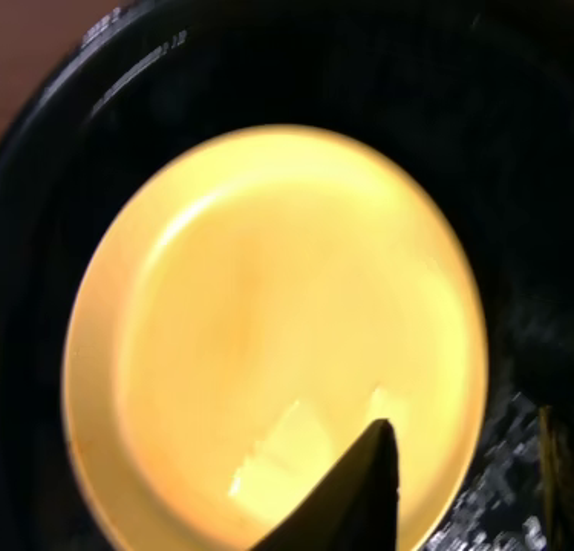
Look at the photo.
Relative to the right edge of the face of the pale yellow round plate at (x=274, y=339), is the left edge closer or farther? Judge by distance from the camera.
Farther.
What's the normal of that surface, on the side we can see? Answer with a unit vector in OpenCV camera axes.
[-0.52, -0.11, -0.85]
